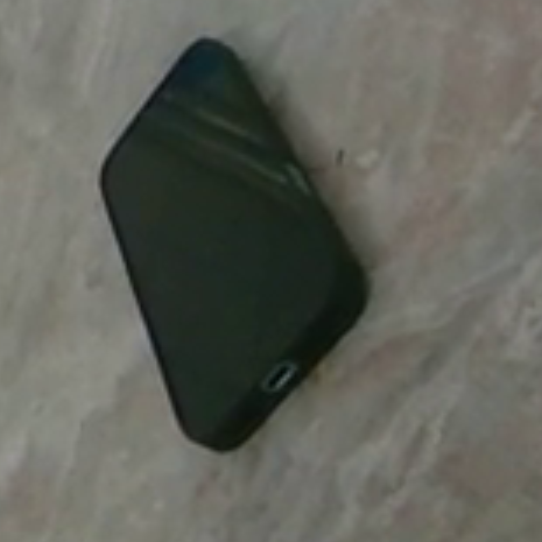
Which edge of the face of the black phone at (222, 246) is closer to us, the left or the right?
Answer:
The right edge.
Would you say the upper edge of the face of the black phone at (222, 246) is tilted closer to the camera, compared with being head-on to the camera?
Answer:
Nope.
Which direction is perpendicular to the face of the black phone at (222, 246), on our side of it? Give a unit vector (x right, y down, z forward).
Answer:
[-0.76, -0.39, -0.52]
